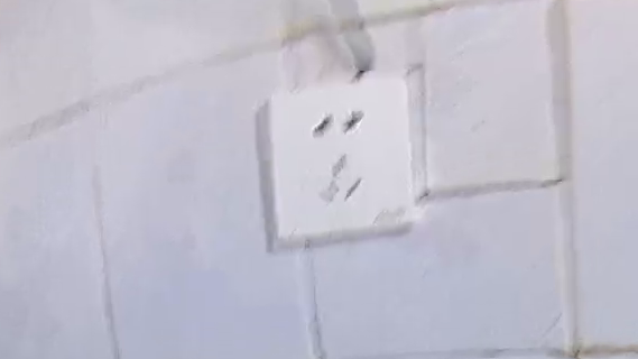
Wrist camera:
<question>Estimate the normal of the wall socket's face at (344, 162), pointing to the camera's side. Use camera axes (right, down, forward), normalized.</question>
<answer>[-0.42, -0.01, -0.91]</answer>
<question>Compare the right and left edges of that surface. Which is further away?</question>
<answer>the left edge</answer>
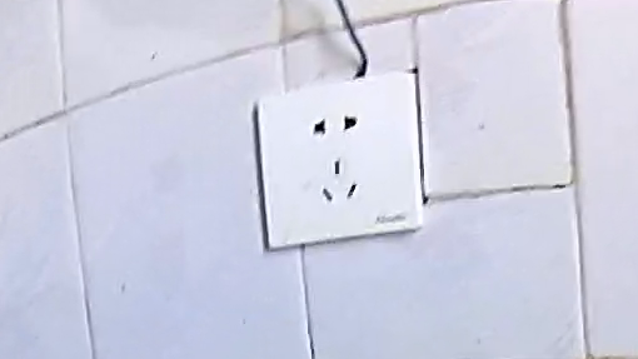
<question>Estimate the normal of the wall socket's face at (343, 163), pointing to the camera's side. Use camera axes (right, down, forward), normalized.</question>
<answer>[-0.43, -0.06, -0.90]</answer>
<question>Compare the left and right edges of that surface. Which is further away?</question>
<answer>the left edge</answer>
